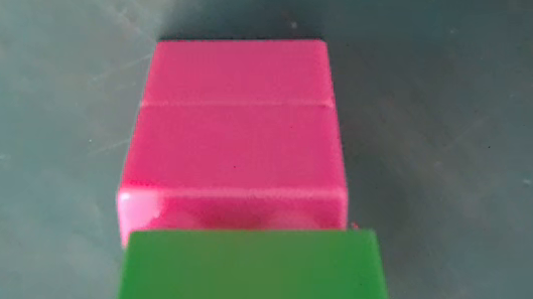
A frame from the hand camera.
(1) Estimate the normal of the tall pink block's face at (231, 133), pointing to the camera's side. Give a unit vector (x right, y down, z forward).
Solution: (0.09, -0.73, -0.68)
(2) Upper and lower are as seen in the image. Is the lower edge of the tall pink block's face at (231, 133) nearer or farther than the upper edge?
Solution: nearer
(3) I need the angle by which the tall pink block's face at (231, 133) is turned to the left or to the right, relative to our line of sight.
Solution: 5 degrees right
